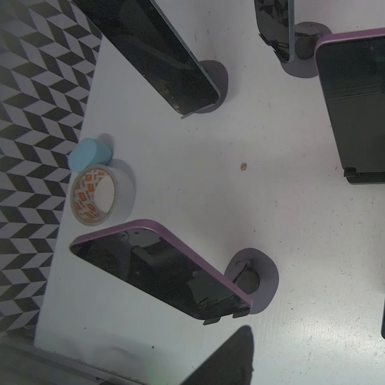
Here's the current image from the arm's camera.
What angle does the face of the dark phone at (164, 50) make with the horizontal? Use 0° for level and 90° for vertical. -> 71°
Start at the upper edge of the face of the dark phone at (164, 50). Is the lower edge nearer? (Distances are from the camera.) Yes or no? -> no
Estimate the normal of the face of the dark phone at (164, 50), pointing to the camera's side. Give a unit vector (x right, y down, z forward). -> [-0.07, 0.81, -0.58]
